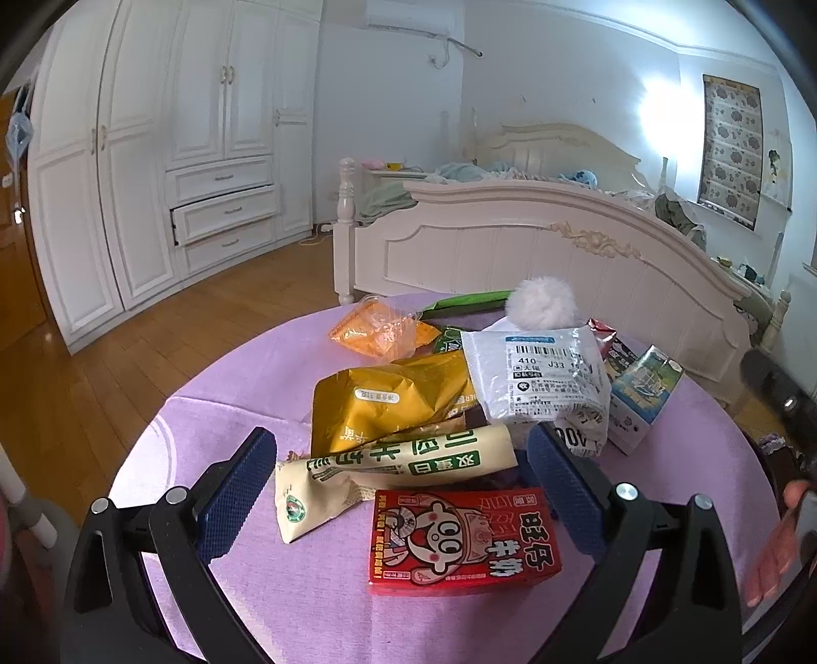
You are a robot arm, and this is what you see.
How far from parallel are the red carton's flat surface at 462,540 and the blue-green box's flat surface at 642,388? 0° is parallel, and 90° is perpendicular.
1 deg
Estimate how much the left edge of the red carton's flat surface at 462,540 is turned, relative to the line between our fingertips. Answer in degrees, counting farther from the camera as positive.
-2
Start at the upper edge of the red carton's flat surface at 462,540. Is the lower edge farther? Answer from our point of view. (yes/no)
no
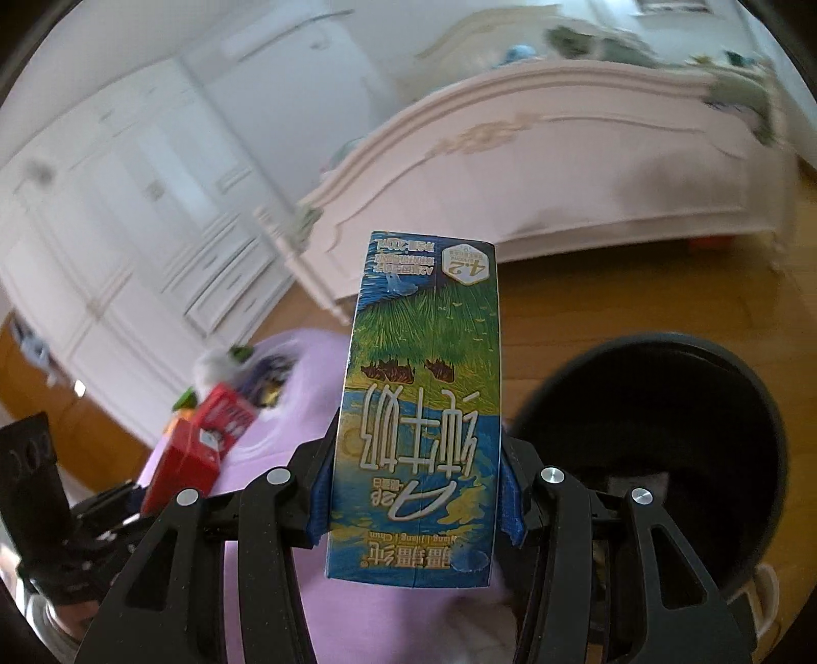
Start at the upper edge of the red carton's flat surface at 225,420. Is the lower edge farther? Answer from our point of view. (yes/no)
yes
